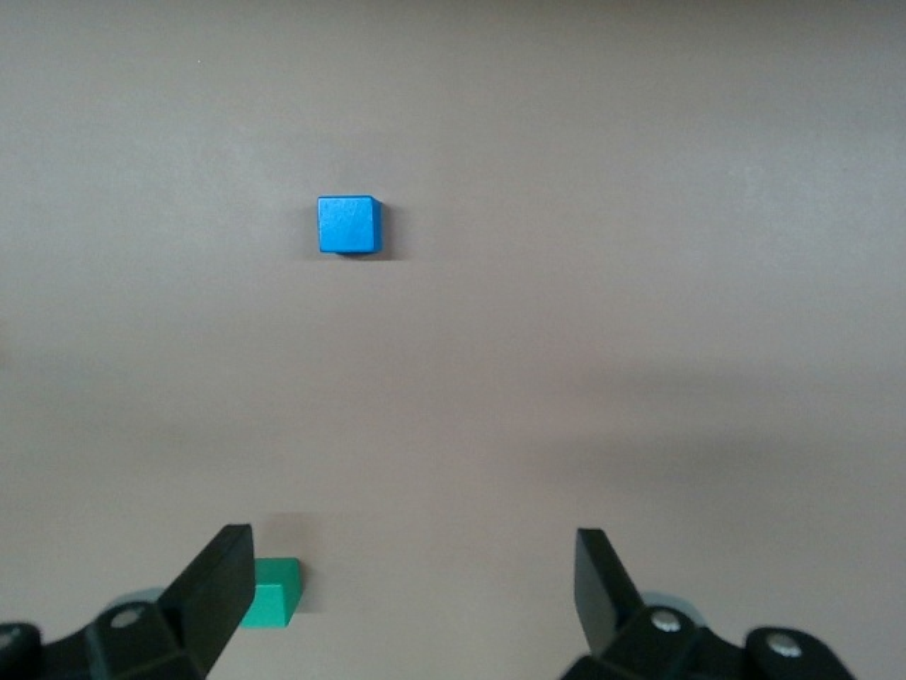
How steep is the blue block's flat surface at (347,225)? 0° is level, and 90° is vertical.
3 deg
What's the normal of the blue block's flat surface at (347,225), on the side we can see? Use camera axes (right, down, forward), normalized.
x=0.02, y=0.17, z=-0.99
